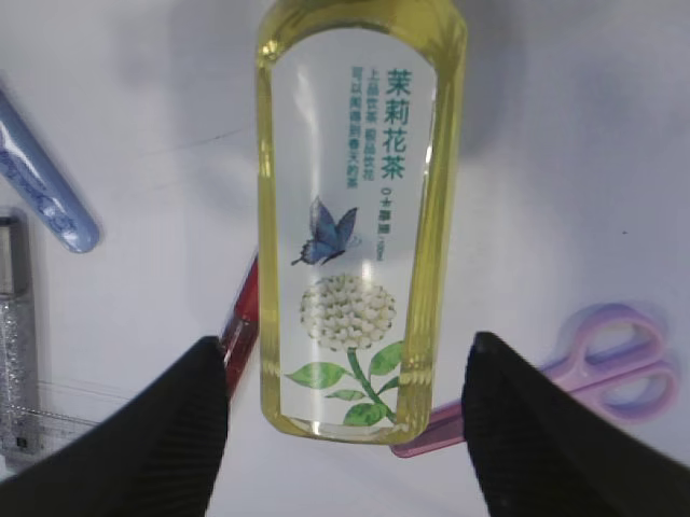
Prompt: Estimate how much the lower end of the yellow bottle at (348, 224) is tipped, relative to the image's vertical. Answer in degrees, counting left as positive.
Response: -1

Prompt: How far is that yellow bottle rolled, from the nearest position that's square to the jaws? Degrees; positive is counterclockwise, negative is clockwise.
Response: 1

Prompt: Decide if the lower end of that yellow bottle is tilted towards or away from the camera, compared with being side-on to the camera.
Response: away

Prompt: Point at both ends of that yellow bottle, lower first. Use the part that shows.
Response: (351, 444) and (345, 0)

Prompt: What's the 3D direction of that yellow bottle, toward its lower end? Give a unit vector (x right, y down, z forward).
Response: [0.01, 0.93, 0.36]

